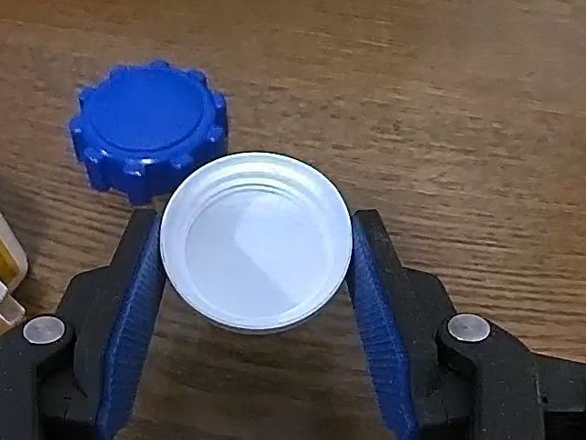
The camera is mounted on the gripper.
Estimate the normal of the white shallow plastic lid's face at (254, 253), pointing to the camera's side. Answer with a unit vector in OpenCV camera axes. (0.03, -0.32, -0.95)
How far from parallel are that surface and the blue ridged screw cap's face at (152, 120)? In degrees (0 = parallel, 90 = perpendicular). 14°
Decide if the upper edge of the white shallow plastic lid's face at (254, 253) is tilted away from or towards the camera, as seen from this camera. away from the camera
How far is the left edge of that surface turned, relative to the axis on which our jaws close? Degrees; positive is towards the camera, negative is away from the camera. -2
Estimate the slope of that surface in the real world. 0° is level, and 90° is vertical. 15°
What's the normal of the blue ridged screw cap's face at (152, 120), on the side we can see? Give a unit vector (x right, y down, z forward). (0.09, -0.54, -0.84)
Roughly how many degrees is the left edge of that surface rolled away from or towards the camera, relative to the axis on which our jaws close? 2° towards the camera
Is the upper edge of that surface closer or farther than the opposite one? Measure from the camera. farther
